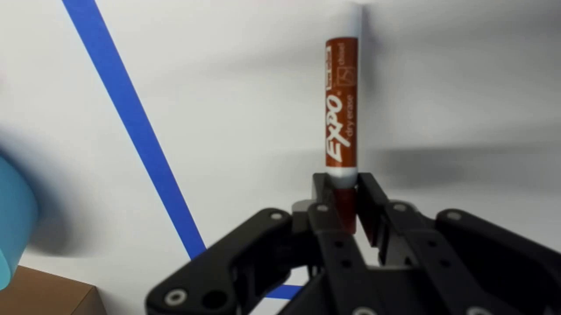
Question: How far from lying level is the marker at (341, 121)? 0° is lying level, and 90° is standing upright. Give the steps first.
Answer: Ends: upper (340, 1); lower (343, 233)
Axis, lower to upper (right, down, forward): [-0.03, -0.99, -0.10]
Up: [-0.22, 0.55, -0.81]
Result: 28 deg

